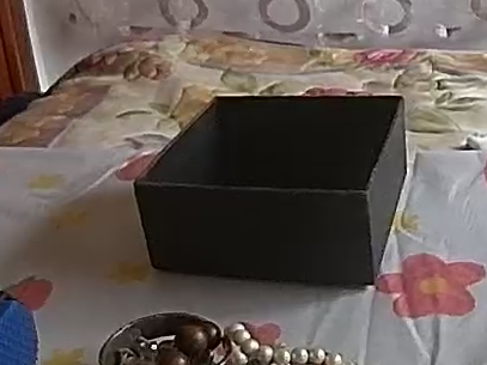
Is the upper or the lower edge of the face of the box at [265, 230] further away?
lower

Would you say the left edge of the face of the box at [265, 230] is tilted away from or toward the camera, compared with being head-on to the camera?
away

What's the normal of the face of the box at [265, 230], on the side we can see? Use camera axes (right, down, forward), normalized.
[-0.32, 0.48, -0.82]

